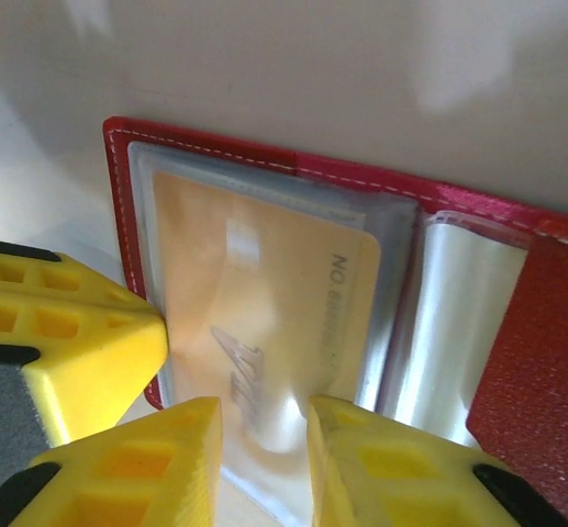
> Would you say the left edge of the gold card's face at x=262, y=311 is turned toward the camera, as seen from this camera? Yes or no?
No
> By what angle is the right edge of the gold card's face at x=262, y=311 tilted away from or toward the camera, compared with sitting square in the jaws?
Toward by 37°
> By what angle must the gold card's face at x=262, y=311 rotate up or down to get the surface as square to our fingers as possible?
Turn it up by 1°
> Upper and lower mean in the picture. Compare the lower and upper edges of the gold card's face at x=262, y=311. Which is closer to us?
Upper
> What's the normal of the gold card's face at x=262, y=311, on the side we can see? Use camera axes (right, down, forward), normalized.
(-0.58, 0.36, -0.73)
